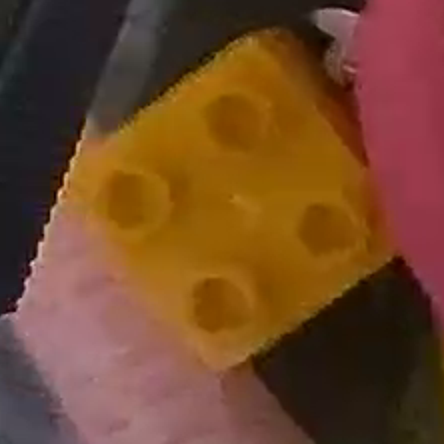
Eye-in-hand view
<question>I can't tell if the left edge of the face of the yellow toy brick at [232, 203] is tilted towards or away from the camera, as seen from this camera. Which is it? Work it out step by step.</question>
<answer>Normal (right, down, forward): x=-0.15, y=0.16, z=-0.98
Result: Away from the camera</answer>
